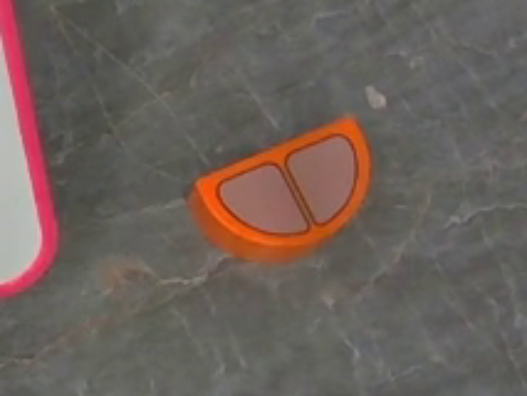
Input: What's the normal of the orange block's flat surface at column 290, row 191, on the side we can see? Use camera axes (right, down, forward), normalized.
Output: [0.15, -0.26, -0.95]
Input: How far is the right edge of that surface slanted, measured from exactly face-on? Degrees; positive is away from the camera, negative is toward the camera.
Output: 11
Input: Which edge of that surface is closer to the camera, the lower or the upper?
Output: lower
